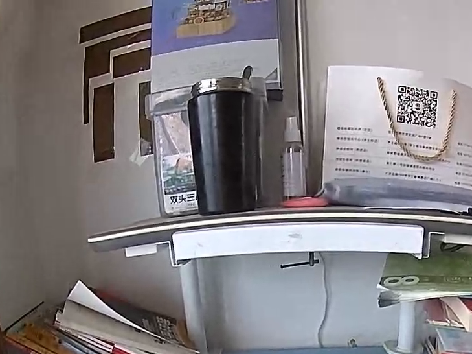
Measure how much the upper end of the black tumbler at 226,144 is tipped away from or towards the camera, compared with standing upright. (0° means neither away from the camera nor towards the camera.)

1° towards

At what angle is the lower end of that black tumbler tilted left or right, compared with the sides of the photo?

1° right

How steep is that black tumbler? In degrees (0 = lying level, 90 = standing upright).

88°

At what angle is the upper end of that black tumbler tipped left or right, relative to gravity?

2° right

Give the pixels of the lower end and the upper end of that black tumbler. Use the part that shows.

228,213 and 225,77

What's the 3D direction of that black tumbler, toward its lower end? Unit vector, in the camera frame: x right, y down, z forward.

(0.04, 1.00, -0.02)

